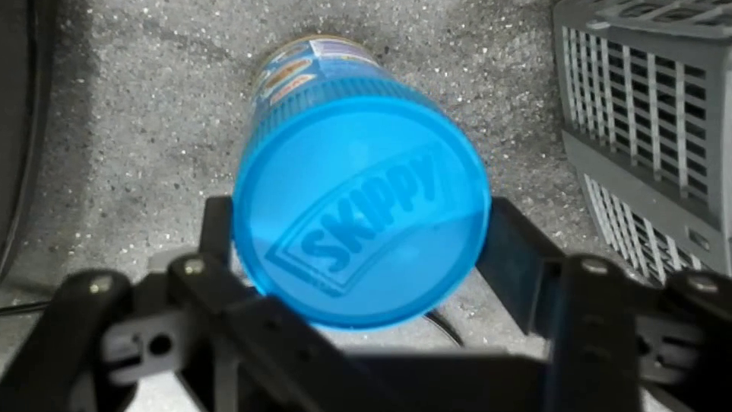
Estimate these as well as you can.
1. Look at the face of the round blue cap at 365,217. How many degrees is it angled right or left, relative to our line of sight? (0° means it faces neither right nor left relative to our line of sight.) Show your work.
Normal (right, down, forward): x=0.14, y=0.35, z=-0.93
Result: 9 deg right
